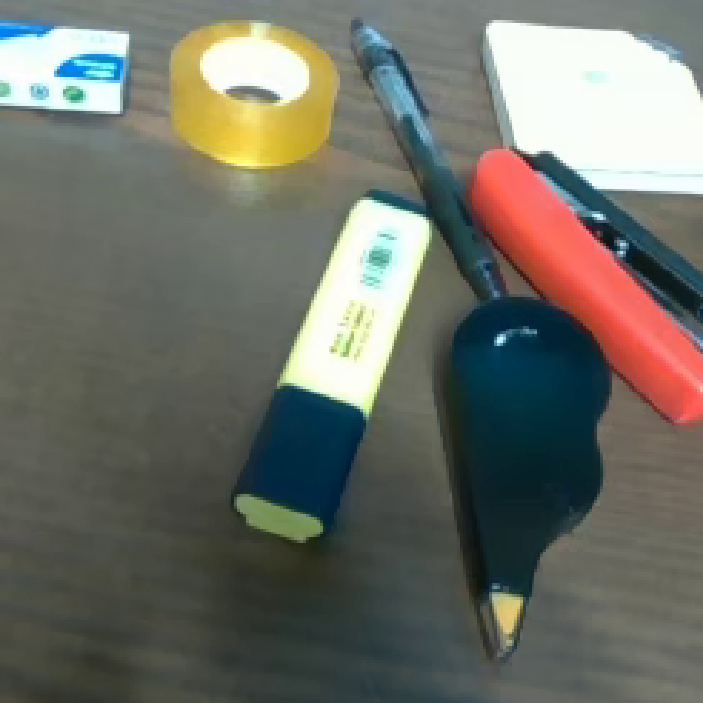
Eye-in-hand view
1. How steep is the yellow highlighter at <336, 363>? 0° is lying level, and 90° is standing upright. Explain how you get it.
Ends: lower <274, 533>; upper <398, 197>
Axis, upper to lower (right, down, forward): [-0.27, 0.75, -0.60]
Up: [0.16, -0.58, -0.80]
Result: 0 degrees
